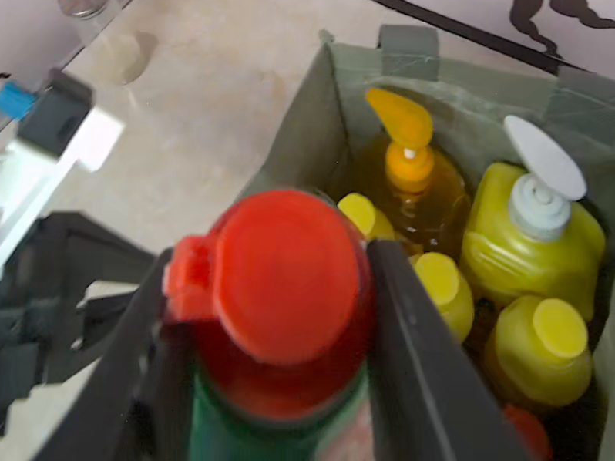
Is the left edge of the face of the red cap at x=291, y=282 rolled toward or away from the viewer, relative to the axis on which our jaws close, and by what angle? Toward the viewer by 6 deg
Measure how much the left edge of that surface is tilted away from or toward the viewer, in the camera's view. Toward the viewer by 7 deg
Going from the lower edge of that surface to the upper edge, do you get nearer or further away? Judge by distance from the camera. Further away
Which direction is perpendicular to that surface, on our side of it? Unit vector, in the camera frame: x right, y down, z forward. [0.15, -0.22, -0.96]
